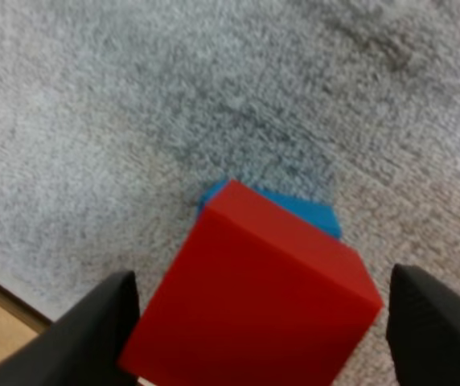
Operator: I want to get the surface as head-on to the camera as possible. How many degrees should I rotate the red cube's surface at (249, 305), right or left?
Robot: Turn it right by 1°
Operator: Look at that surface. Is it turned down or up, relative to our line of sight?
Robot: Down
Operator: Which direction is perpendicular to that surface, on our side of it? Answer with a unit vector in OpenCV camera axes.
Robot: (-0.05, 0.12, -0.99)
